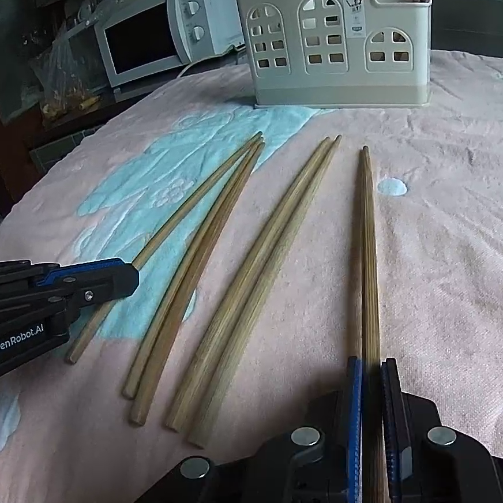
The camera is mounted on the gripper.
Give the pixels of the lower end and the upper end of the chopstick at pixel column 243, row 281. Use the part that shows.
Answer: column 174, row 430 and column 328, row 138
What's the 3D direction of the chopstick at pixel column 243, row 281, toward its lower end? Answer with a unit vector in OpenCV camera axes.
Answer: [-0.41, 0.70, -0.59]
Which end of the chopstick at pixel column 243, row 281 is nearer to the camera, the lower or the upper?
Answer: Lower.
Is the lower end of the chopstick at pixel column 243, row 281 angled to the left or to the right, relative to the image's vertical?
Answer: Left.
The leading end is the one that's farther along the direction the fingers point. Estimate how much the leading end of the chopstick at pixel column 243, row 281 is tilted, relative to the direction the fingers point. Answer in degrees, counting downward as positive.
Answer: -35
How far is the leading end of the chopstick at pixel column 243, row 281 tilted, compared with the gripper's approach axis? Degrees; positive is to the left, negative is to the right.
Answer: -15
